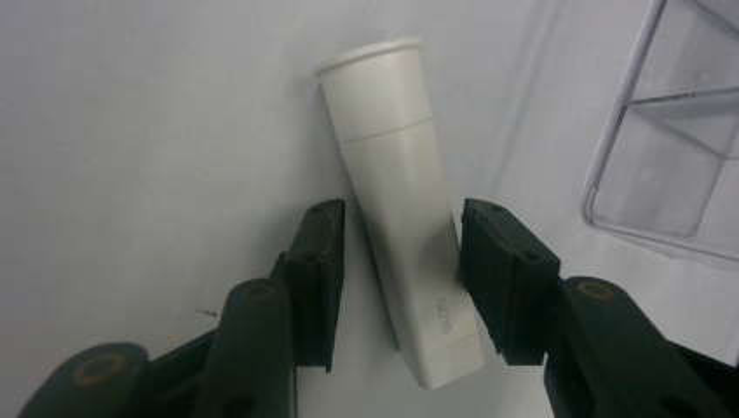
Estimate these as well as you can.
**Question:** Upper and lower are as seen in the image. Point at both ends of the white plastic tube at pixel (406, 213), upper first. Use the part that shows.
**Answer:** (366, 47) and (447, 384)

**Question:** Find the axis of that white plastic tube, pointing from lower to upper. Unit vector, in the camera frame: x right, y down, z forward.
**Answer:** x=-0.25, y=-0.93, z=-0.28

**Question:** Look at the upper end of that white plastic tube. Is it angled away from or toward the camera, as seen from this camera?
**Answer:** toward

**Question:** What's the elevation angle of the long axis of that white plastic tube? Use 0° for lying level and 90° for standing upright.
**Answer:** 3°

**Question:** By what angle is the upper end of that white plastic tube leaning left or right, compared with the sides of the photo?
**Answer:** left by 14°

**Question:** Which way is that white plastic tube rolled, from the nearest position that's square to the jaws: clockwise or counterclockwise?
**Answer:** counterclockwise

